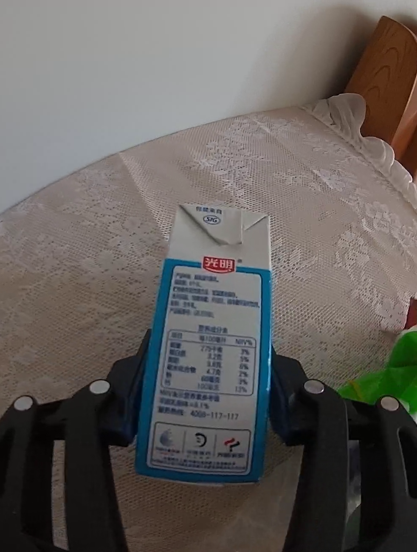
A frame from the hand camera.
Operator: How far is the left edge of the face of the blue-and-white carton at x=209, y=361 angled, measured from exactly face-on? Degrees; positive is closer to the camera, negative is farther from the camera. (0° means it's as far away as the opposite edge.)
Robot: 3
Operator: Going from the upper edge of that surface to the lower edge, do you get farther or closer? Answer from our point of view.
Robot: closer
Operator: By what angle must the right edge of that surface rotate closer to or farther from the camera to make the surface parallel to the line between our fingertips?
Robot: turn it 1 degree closer to the camera
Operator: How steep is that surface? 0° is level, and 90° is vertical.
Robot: 4 degrees
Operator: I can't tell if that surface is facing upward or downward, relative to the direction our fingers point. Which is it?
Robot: up
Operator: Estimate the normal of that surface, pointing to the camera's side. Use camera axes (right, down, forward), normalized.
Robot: [0.05, -0.45, -0.89]
